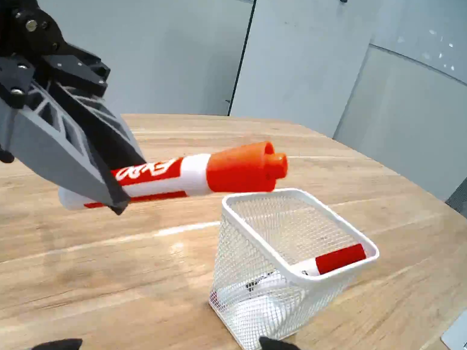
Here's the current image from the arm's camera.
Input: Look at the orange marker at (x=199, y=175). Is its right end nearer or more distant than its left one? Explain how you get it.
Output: Ends: right (x=287, y=165); left (x=115, y=187)
Axis, left to right (right, down, forward): [0.93, -0.09, -0.36]
Result: nearer
